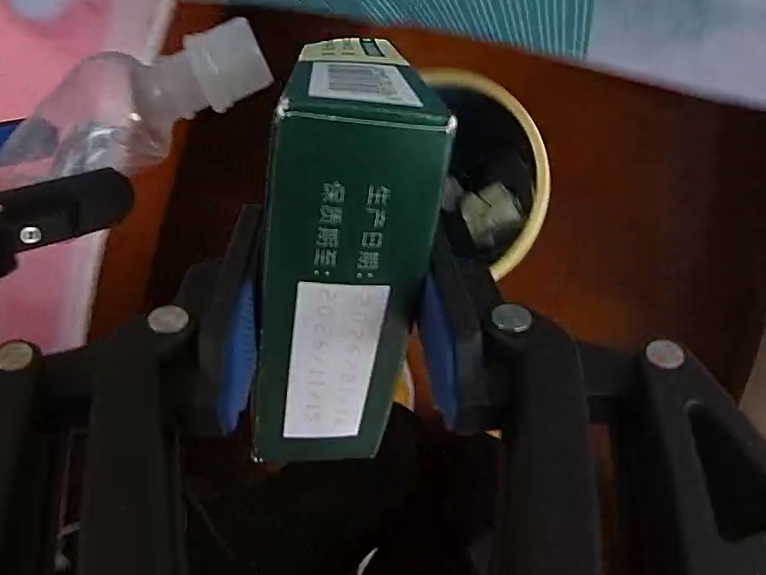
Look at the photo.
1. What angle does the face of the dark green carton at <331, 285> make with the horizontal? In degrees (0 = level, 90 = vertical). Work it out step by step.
Normal (right, down, forward): [0.13, 0.57, -0.81]
Up: [-0.33, 0.10, -0.94]
Result: 40 degrees.
